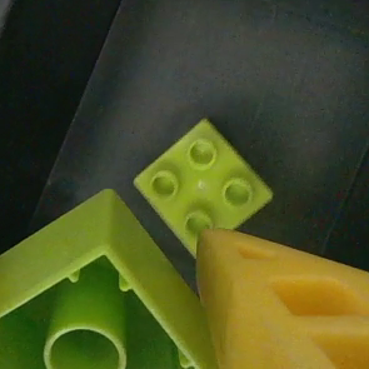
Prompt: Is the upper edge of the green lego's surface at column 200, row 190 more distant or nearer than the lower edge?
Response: nearer

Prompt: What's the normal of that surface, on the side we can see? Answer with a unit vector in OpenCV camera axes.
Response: (-0.09, 0.15, -0.99)

